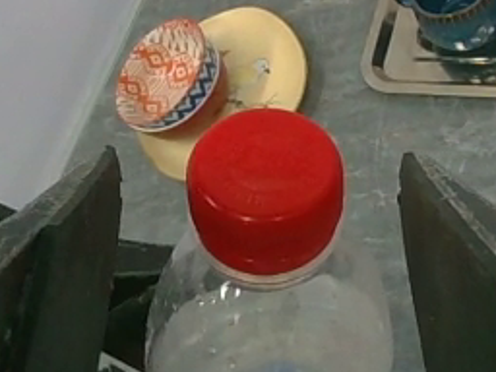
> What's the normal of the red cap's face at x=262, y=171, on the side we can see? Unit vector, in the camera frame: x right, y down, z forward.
x=-0.11, y=-0.56, z=-0.82
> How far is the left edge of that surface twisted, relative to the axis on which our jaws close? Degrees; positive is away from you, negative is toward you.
5
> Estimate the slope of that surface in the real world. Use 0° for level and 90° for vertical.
23°.
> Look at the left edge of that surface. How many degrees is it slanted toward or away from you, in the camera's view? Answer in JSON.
{"direction": "away", "degrees": 7}
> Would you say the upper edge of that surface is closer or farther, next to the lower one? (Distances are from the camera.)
Farther.
